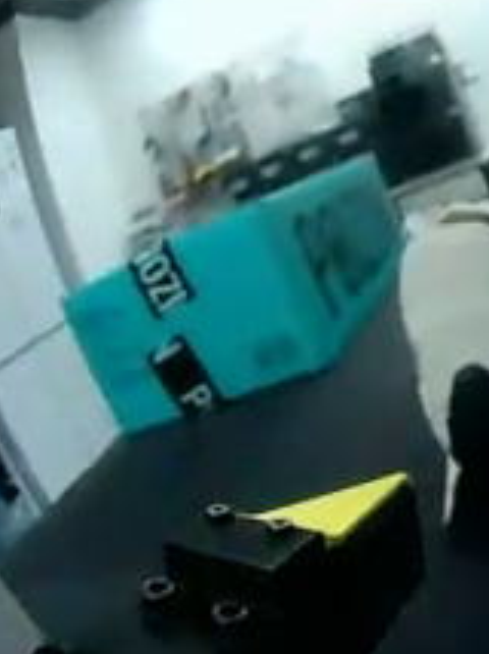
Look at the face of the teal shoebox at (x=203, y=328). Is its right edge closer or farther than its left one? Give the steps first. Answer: Normal (right, down, forward): x=-0.40, y=0.38, z=-0.83
Result: Closer
